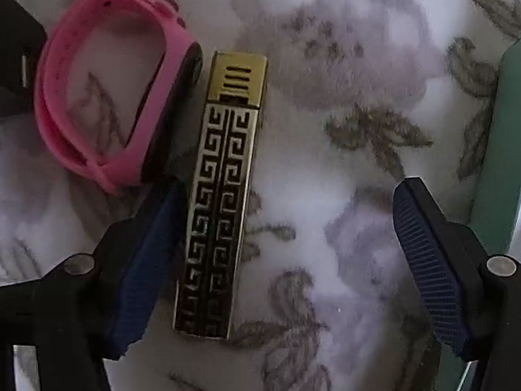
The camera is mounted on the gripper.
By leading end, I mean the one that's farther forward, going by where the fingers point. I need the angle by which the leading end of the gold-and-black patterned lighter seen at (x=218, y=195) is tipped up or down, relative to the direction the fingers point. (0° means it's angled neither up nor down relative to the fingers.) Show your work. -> Ends: upper (x=241, y=51); lower (x=199, y=338)
Axis, lower to upper (right, down, forward): x=0.14, y=-0.99, z=-0.03
Fingers: x=0.05, y=-0.53, z=0.85
Result: 60 degrees up
